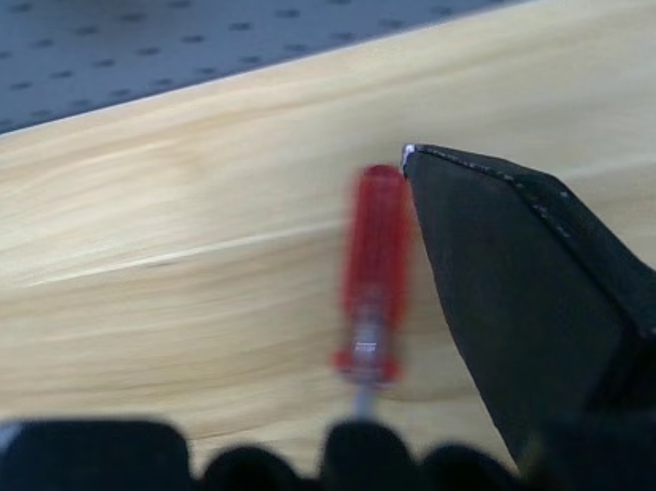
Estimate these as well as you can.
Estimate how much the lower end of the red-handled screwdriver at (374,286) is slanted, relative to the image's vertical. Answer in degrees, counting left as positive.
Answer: 4
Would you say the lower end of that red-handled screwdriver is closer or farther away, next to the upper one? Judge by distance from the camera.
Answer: closer
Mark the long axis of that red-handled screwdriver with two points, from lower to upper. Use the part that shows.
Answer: (365,418) and (381,165)
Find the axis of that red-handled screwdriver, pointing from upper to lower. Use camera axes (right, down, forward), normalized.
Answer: x=-0.12, y=0.93, z=-0.36
